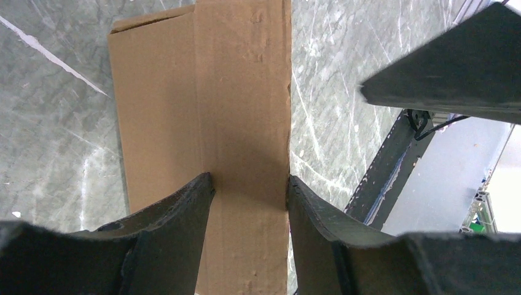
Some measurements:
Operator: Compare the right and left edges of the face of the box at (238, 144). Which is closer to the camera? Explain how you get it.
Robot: Normal (right, down, forward): x=-0.23, y=0.16, z=-0.96
Result: right
